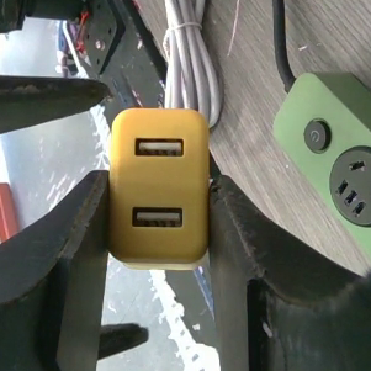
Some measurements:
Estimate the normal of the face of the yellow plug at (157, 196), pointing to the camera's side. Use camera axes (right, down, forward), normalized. [0.03, -0.18, -0.98]
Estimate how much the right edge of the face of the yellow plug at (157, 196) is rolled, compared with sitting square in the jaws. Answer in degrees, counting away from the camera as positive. 0
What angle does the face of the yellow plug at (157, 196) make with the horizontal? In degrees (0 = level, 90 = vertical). 60 deg
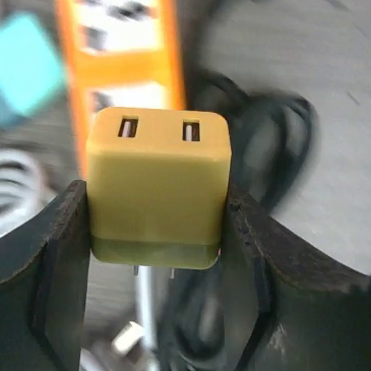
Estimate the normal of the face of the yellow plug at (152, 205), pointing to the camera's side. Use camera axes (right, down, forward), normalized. [-0.01, 0.52, -0.86]
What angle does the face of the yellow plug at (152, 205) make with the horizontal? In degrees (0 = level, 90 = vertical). 18 deg
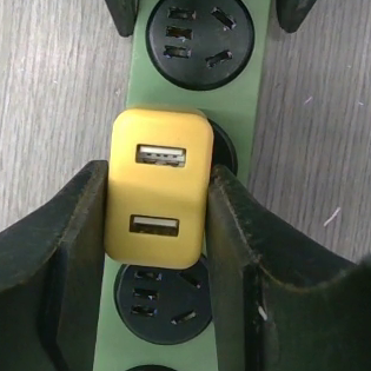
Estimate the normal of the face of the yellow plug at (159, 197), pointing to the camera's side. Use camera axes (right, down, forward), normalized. [0.04, 0.09, -0.99]
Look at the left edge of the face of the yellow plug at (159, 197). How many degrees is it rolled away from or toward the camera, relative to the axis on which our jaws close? 0 deg
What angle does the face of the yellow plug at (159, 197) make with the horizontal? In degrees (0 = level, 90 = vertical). 6 deg
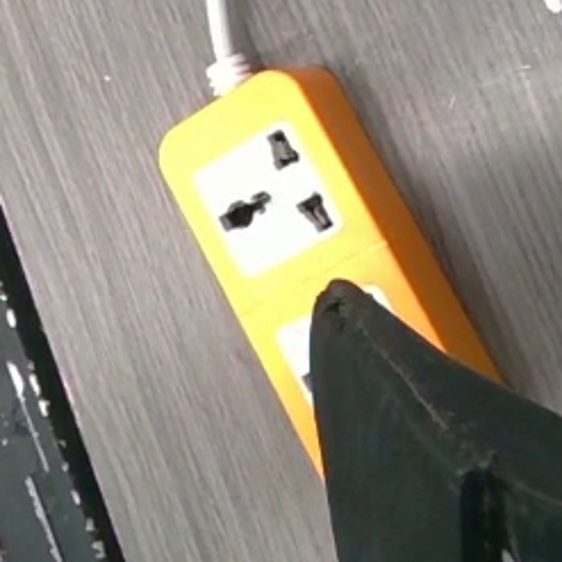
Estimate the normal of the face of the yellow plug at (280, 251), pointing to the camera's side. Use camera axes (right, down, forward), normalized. [-0.36, 0.20, -0.91]
